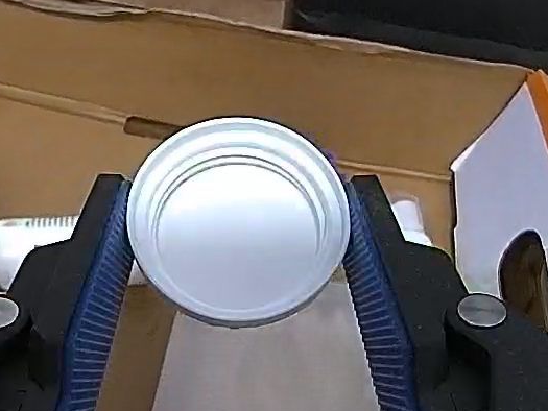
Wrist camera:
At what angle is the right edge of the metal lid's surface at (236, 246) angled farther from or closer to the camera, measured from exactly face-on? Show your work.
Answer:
Normal (right, down, forward): [0.04, -0.47, -0.88]
Result: 0°.
